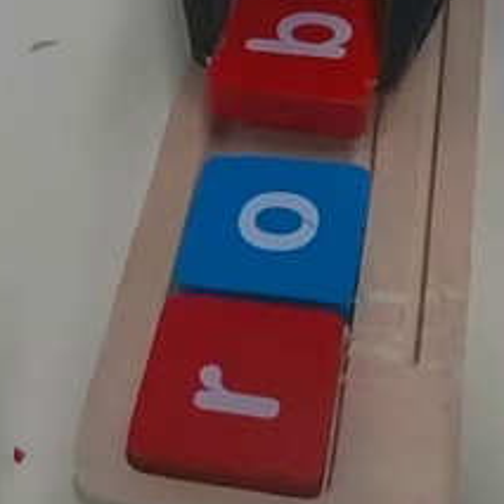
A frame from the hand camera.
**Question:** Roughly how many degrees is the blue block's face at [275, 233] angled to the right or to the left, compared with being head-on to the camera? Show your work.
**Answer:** Normal (right, down, forward): (-0.06, -0.62, -0.78)
Result: 3° left

